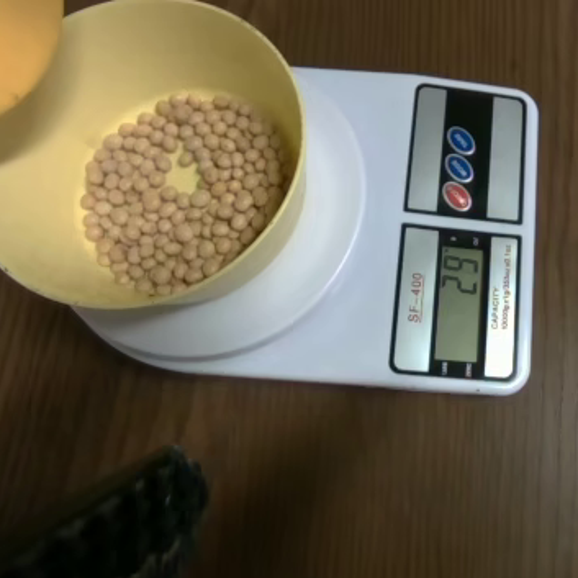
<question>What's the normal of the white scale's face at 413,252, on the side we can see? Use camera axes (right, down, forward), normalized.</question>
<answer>(-0.19, -0.24, -0.95)</answer>
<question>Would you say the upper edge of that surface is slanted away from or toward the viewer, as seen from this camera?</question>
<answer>away</answer>
